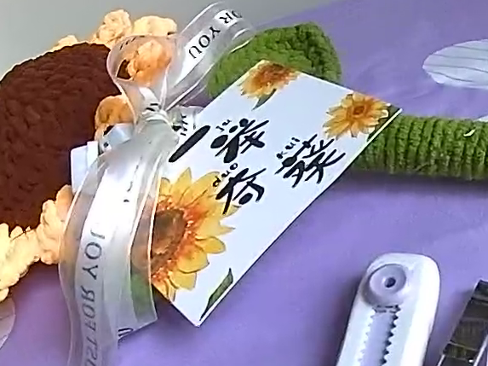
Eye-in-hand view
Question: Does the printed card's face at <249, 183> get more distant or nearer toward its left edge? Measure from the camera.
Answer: More distant.

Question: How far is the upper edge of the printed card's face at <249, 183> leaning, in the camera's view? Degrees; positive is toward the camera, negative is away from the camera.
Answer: -43

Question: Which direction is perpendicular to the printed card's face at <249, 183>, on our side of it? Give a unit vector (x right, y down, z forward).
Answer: [-0.38, -0.64, -0.67]

